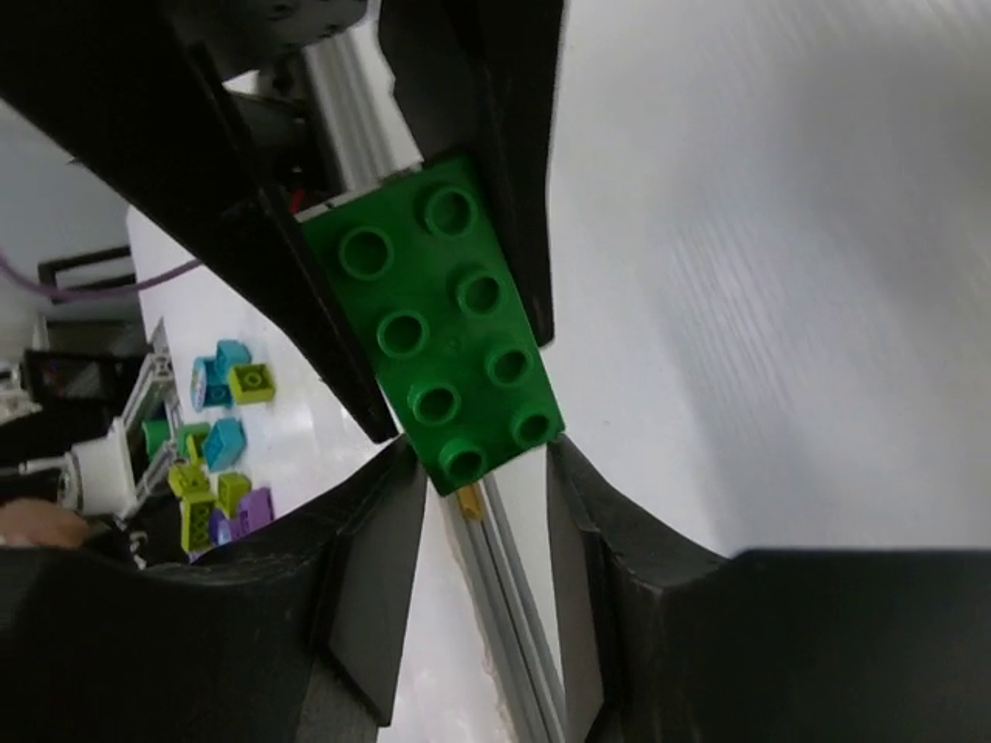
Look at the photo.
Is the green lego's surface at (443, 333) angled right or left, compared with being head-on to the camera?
Right.
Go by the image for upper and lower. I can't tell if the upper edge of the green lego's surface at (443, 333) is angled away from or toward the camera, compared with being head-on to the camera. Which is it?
Toward the camera.
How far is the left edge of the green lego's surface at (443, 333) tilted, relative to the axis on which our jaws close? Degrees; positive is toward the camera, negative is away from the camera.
20
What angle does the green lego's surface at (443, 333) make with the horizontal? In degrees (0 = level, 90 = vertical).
68 degrees.
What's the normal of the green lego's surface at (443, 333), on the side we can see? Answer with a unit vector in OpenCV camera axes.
[0.32, 0.36, -0.87]
